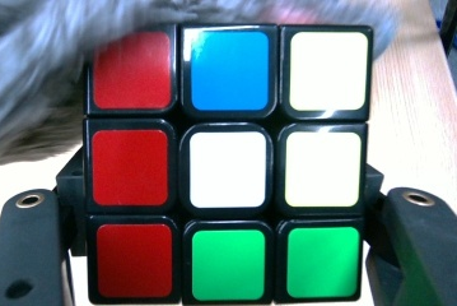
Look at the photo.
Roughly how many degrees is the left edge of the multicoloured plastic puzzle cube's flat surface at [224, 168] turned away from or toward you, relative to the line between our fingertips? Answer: 1 deg away from me
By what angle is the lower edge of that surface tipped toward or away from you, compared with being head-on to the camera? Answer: 7 deg away from me
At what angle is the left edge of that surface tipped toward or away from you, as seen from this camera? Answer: 7 deg toward me
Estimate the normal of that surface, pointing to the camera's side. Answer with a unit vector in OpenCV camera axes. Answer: [0.13, 0.06, -0.99]
